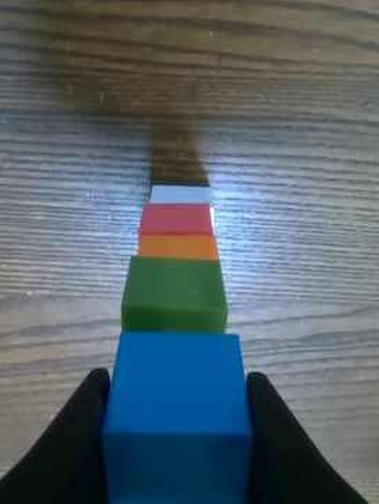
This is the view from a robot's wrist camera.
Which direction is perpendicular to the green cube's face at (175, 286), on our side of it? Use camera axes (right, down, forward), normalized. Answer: (0.08, -0.83, -0.55)
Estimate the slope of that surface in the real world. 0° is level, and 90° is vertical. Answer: 82°
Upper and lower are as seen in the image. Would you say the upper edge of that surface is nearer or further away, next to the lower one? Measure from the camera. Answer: Further away
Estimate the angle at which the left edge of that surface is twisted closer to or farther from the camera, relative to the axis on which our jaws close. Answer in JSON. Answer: {"direction": "closer", "degrees": 3}
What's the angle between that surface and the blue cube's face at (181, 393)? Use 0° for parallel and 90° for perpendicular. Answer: 3°
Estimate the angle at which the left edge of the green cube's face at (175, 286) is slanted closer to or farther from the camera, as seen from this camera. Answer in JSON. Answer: {"direction": "closer", "degrees": 6}
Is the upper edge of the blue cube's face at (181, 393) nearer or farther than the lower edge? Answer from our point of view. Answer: Farther
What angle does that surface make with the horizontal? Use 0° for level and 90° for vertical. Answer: 82°
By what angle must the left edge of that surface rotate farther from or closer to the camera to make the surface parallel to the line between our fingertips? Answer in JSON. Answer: {"turn": "none", "degrees": 0}
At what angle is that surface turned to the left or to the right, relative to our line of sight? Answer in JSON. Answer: {"direction": "right", "degrees": 2}
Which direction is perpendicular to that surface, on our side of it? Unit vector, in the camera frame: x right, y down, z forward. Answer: (0.03, -0.84, -0.55)
